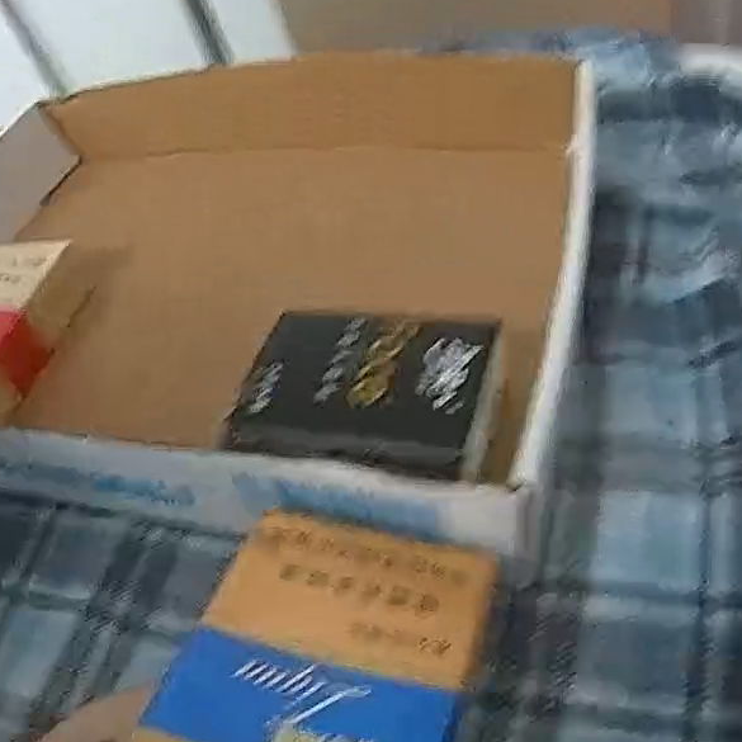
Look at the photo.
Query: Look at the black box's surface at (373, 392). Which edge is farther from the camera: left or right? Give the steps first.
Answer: Normal (right, down, forward): x=-0.18, y=-0.68, z=-0.72
Result: Left
